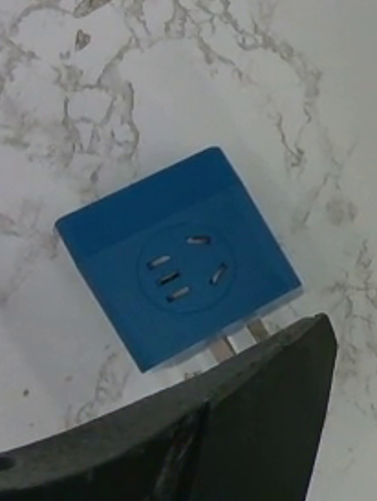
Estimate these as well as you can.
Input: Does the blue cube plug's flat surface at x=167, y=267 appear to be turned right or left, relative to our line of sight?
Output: left
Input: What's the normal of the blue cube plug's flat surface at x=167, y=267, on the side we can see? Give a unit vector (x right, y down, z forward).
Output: (-0.16, -0.11, -0.98)
